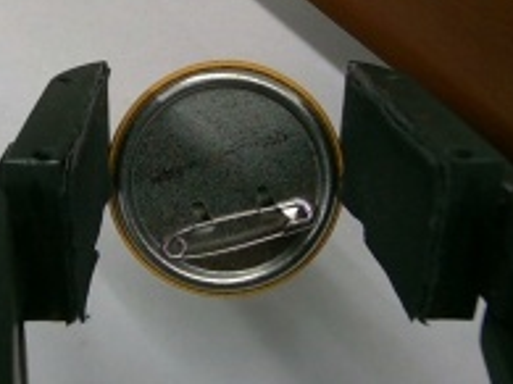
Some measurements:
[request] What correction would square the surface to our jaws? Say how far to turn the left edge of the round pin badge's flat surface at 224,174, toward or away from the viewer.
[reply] turn it toward the viewer by 2 degrees
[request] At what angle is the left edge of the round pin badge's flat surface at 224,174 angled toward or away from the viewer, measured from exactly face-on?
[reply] toward by 3 degrees
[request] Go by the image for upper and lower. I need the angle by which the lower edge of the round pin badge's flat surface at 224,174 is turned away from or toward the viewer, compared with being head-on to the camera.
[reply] away by 5 degrees
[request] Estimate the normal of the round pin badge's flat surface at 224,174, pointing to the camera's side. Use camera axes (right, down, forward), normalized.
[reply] x=0.10, y=0.11, z=-0.99
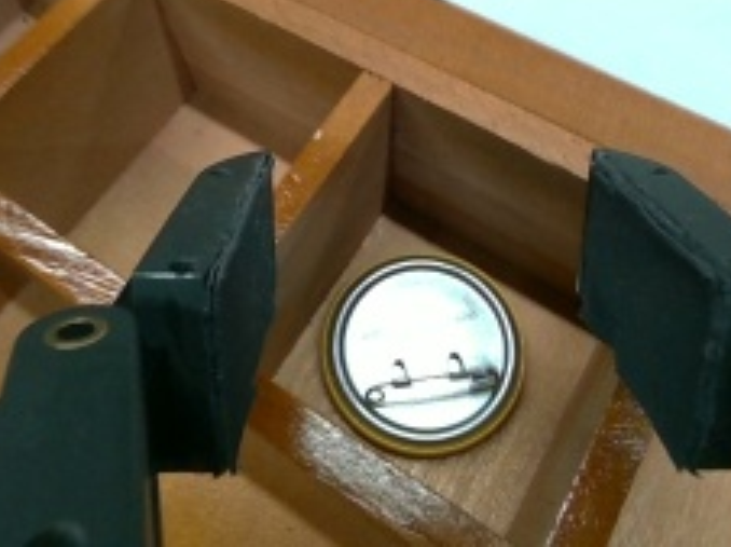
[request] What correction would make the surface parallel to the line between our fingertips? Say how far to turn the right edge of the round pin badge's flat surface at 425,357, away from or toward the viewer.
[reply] turn it away from the viewer by 3 degrees
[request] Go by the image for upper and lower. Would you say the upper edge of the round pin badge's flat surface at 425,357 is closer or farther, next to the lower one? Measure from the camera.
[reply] farther
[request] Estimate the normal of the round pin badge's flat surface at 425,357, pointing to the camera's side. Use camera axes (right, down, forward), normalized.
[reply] x=-0.05, y=-0.33, z=-0.94
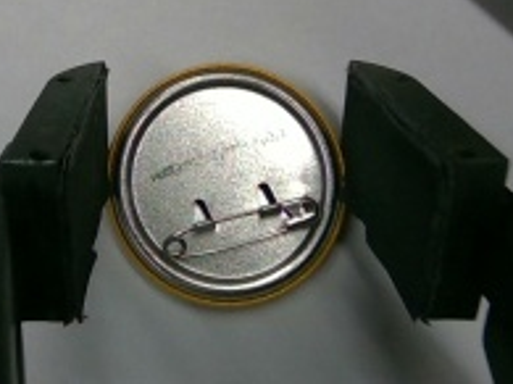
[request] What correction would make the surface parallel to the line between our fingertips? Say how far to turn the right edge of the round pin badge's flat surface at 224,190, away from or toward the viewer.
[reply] turn it away from the viewer by 4 degrees
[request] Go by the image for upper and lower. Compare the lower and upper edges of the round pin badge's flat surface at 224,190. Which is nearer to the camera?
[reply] lower
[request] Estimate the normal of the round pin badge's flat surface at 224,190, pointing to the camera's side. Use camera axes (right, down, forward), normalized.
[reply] x=0.07, y=-0.15, z=-0.99
